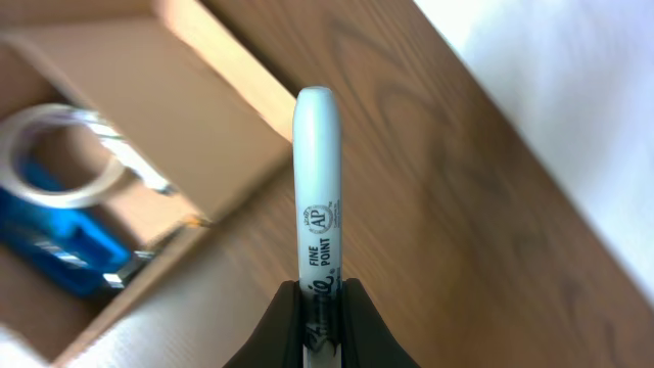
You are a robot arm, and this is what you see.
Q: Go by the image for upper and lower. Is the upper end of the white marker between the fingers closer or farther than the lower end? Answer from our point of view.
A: Closer.
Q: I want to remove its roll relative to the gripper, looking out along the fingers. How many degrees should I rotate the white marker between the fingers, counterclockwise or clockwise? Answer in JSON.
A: {"turn": "clockwise", "degrees": 2}
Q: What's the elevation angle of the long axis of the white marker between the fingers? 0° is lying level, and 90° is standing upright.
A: 14°.
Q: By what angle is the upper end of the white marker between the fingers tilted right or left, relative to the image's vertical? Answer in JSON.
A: {"direction": "left", "degrees": 2}
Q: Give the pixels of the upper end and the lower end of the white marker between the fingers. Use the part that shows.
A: x=314, y=87 and x=323, y=366
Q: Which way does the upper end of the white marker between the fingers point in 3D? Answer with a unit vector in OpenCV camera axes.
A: (-0.03, -0.98, -0.19)
